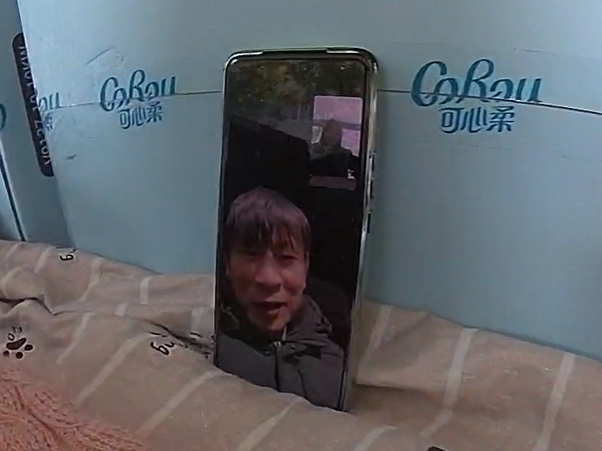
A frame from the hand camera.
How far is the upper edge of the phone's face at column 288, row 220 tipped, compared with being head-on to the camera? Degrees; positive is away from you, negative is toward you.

-5

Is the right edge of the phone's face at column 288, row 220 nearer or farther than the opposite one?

Nearer

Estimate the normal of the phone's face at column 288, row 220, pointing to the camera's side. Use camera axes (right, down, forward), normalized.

(-0.51, 0.08, -0.86)

